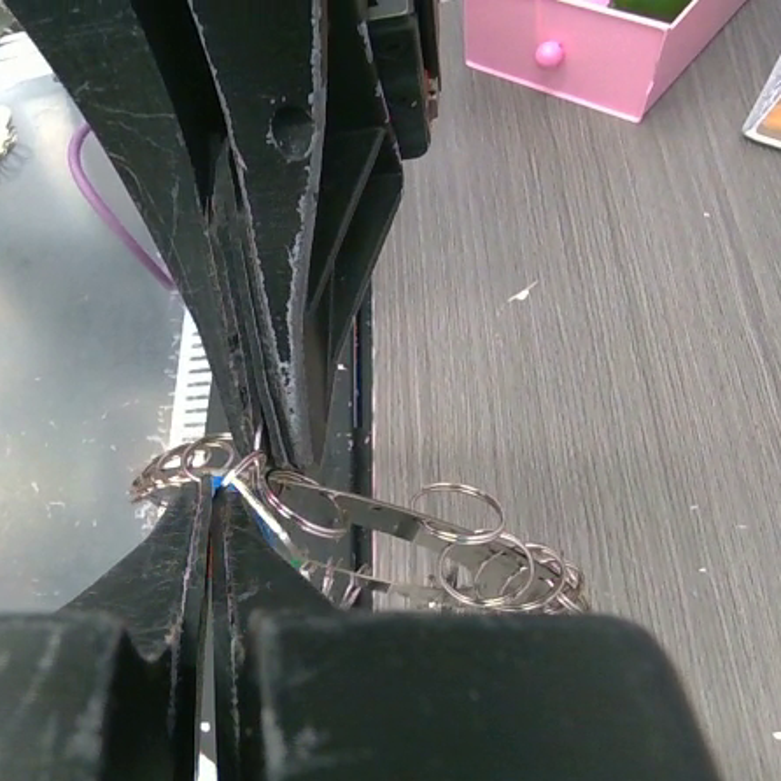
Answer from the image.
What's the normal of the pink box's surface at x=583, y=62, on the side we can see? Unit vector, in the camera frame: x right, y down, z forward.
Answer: x=-0.61, y=0.73, z=-0.30
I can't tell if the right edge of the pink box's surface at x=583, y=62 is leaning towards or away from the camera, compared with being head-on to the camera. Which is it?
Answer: Towards the camera.
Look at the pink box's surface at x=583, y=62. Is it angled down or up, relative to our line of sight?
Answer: Down.
